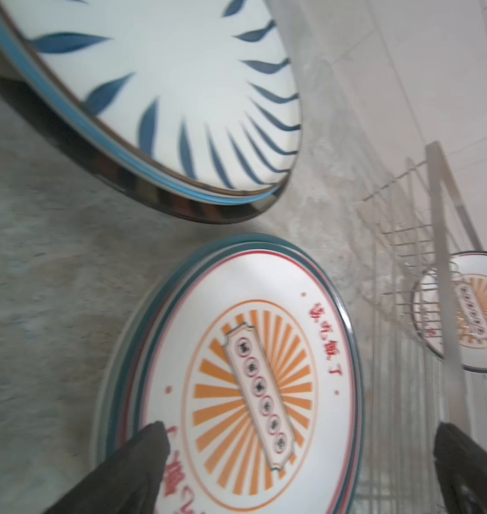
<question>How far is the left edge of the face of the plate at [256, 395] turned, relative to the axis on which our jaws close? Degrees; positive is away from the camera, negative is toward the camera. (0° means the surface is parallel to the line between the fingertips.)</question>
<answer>-50</answer>
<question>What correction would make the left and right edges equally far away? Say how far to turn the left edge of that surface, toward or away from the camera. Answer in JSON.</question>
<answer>{"turn": "away", "degrees": 43}</answer>
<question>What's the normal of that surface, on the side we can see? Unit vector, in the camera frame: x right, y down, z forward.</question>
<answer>[0.65, -0.24, -0.72]</answer>
